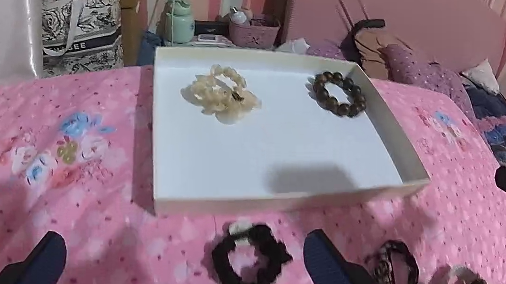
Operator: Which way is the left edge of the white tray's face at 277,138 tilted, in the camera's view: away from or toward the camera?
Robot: toward
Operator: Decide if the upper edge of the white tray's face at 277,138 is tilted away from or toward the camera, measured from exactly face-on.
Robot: away
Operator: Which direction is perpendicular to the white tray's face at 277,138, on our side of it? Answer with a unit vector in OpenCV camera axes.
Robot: x=0.23, y=-0.65, z=-0.73
